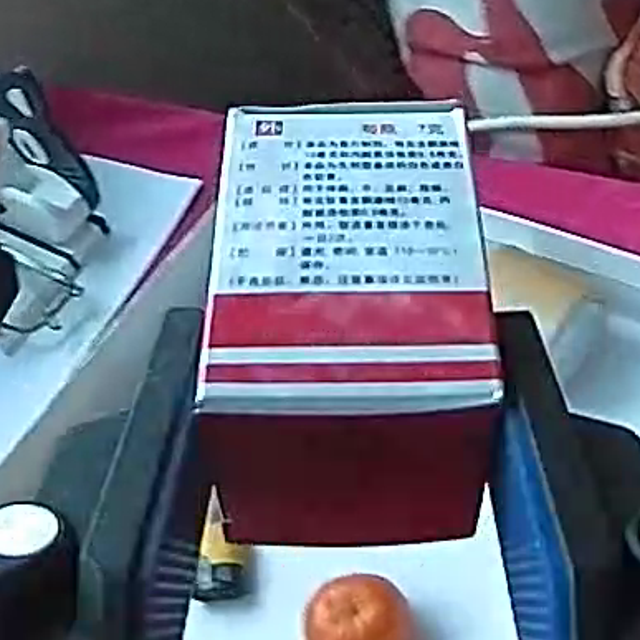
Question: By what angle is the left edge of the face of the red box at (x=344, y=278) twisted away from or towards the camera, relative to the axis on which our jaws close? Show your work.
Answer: Normal (right, down, forward): (-0.06, -0.57, -0.82)
Line between the fingertips: (1.00, 0.01, -0.02)
Result: away by 3°

